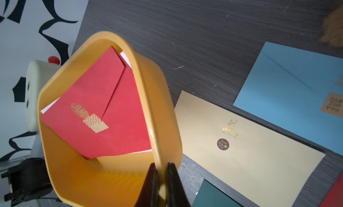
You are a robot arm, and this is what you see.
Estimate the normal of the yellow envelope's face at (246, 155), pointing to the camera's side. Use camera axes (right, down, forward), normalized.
[-0.42, -0.03, -0.91]
